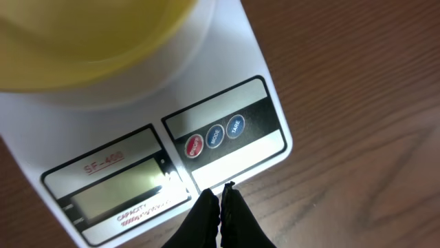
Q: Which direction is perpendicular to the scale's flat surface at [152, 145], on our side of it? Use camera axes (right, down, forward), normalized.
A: x=0.21, y=0.17, z=-0.96
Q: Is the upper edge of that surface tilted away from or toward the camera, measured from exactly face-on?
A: toward the camera
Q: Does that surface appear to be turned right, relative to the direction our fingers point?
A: yes
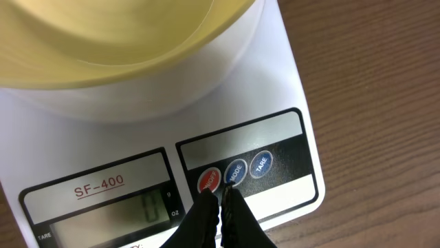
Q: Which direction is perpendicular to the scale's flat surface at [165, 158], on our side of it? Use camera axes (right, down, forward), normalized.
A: x=0.16, y=0.07, z=-0.98
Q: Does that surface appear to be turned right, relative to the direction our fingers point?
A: yes
